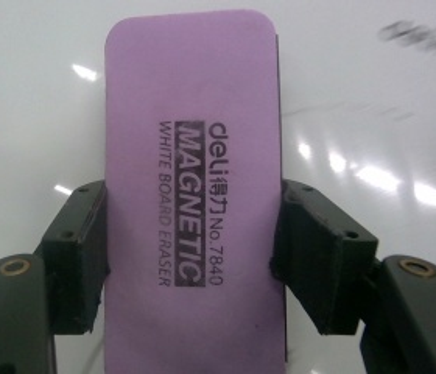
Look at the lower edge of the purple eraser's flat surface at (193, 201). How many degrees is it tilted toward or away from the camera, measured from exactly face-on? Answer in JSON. {"direction": "away", "degrees": 5}
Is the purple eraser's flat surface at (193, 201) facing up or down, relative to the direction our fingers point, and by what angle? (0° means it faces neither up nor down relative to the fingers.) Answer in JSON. {"direction": "up", "degrees": 16}
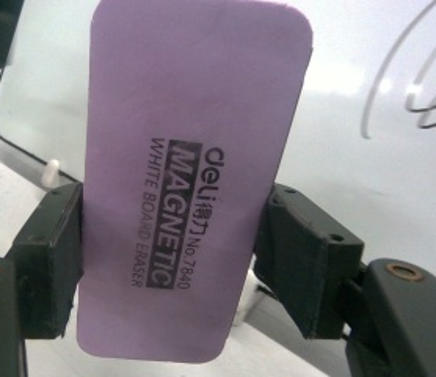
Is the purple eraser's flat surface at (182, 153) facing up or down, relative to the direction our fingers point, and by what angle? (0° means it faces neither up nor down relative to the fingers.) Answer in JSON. {"direction": "none", "degrees": 0}
